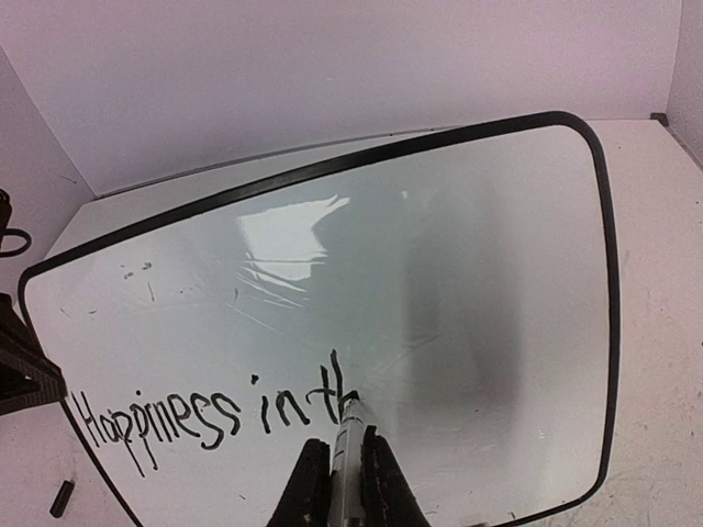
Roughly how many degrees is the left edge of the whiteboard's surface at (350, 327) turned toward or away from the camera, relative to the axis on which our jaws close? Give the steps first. Normal (right, down, forward): x=-0.05, y=0.20, z=-0.98
Line between the fingertips: x=1.00, y=-0.01, z=0.02
Result: Away from the camera by 4°
